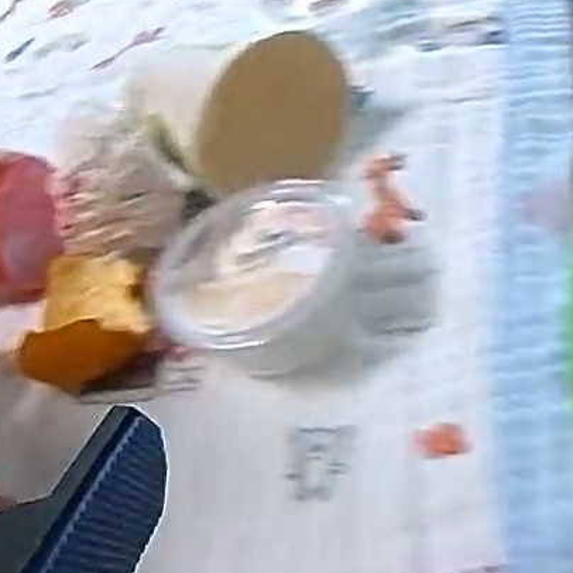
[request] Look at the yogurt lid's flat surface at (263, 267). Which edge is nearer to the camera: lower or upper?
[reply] lower
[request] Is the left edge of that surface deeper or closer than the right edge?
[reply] deeper
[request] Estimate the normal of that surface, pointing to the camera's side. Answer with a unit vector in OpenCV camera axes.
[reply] [-0.43, -0.66, -0.62]
